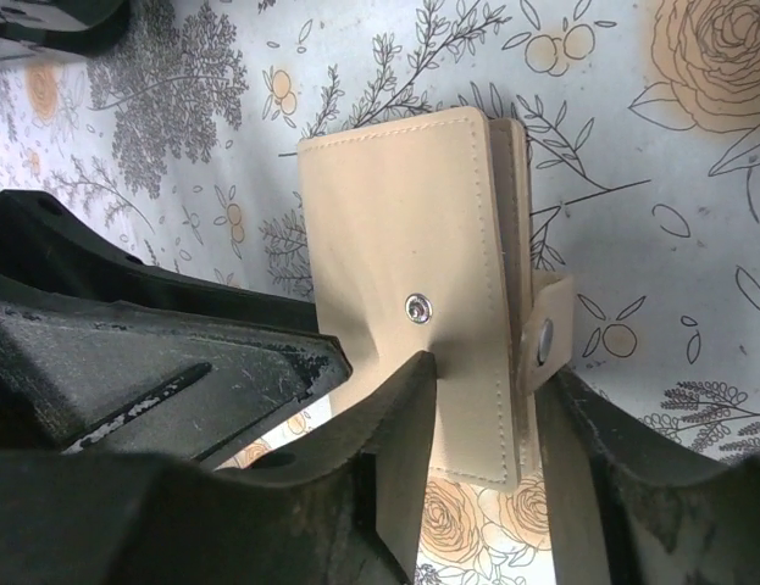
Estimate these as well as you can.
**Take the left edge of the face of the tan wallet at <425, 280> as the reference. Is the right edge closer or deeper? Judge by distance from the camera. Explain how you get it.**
Normal (right, down, forward): (-0.69, 0.19, -0.69)
Result: closer

